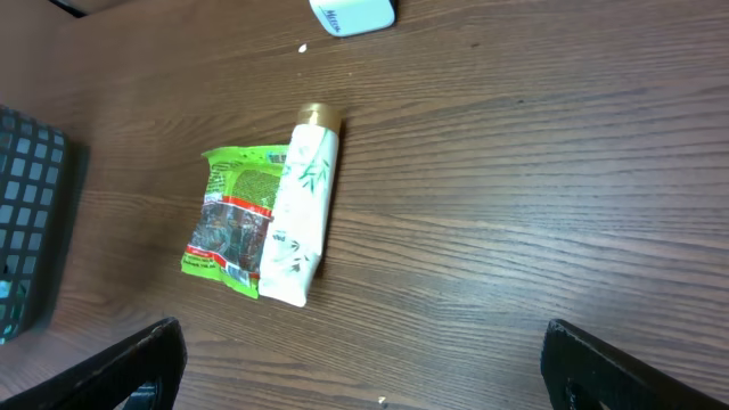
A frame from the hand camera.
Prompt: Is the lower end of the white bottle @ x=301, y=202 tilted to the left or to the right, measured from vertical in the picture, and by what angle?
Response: 11° left

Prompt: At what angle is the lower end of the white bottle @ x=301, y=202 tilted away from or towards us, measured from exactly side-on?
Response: 7° towards

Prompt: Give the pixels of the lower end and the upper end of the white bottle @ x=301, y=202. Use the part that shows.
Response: x=282, y=303 and x=321, y=103

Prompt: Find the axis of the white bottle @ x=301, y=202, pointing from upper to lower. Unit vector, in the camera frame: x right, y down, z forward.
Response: [-0.17, 0.98, -0.14]

